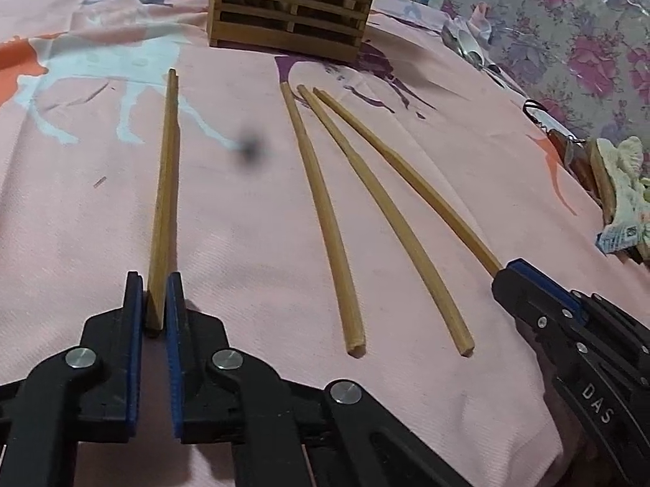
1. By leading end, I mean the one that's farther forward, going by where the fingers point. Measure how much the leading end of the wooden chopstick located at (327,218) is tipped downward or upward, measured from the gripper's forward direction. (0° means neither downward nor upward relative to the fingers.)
26° upward
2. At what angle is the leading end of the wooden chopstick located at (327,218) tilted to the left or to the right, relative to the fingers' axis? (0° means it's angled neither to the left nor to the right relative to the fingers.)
8° to the right
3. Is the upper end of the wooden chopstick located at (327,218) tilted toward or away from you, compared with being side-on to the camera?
Away from me
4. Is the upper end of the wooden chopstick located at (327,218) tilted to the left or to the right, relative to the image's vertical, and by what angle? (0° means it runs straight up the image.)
15° to the left
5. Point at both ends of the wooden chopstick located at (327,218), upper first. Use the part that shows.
(282,82) and (357,356)
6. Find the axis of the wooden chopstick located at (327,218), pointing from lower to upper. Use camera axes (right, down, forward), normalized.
(-0.19, -0.76, 0.62)
